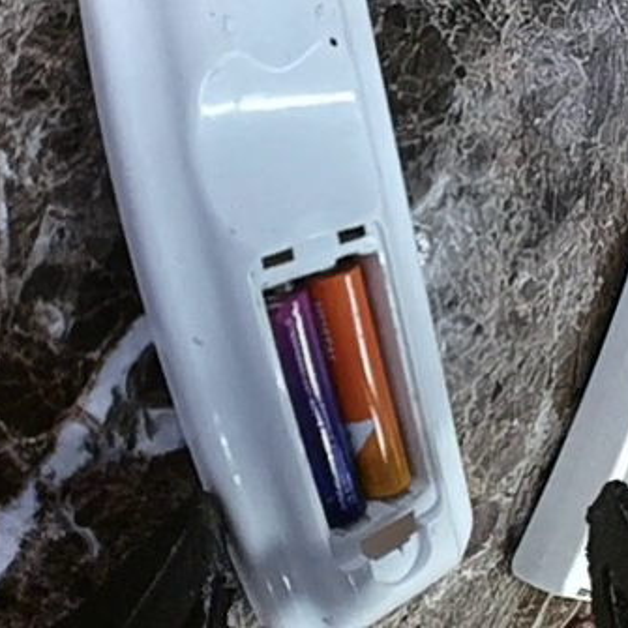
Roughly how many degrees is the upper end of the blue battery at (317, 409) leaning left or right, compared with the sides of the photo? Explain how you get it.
Ends: upper (286, 292); lower (350, 525)
Result: 15° left
